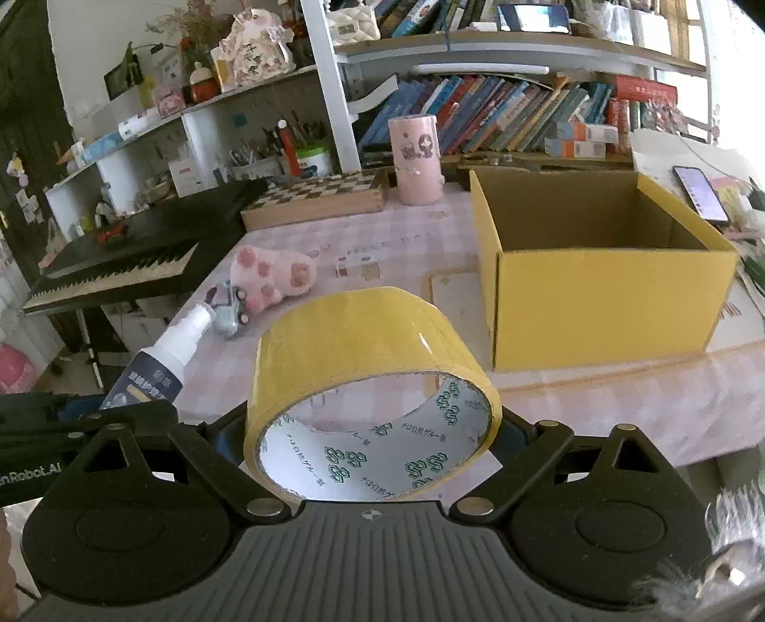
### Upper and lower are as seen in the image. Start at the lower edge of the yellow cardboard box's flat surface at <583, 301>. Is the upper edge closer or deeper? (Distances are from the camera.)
Closer.

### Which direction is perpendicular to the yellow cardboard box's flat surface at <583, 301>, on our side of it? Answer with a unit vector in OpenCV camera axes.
x=-0.13, y=0.62, z=-0.78

